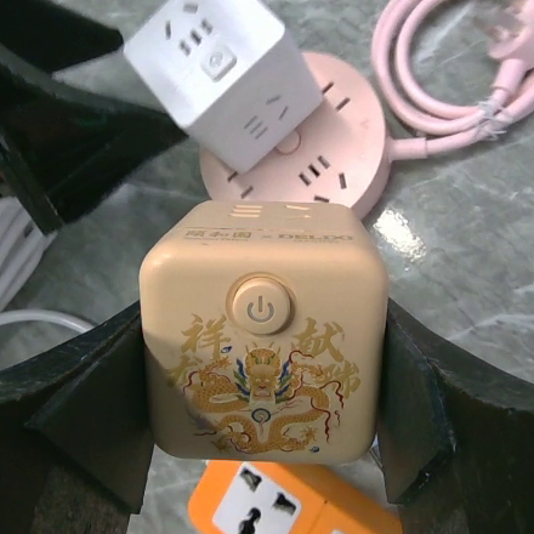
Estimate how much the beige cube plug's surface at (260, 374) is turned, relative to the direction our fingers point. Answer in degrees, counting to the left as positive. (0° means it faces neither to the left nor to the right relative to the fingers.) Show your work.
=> Normal (right, down, forward): (-0.04, 0.28, -0.96)
Fingers: (0.03, -0.80, 0.60)
Result: 0
